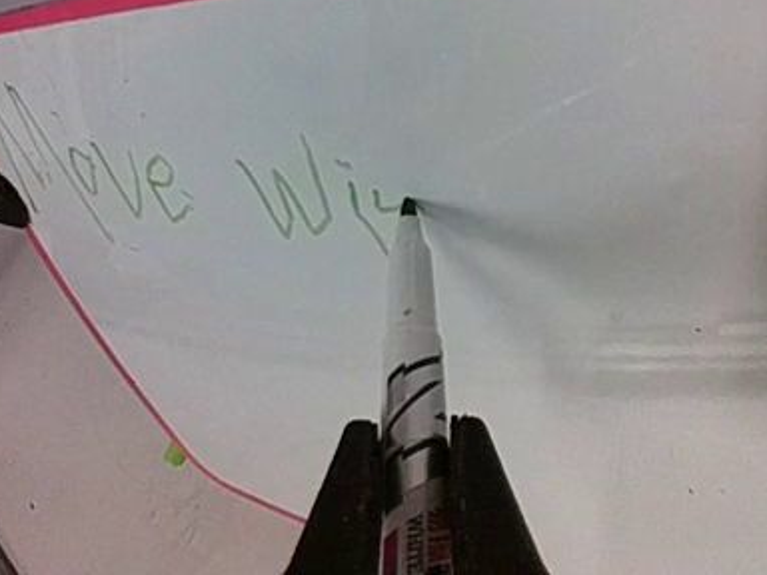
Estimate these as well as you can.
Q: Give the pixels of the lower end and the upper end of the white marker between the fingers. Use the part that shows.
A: [418, 574] and [410, 198]
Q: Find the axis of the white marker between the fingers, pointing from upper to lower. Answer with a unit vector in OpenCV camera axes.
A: (-0.03, 0.60, -0.80)
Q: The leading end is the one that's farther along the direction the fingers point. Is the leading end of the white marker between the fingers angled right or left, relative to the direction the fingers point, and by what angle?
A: left by 1°
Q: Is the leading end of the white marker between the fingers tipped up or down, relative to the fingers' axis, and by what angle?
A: down by 5°
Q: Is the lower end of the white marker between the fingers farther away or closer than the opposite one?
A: closer
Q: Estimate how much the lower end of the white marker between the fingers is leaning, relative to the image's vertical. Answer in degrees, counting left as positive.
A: -1
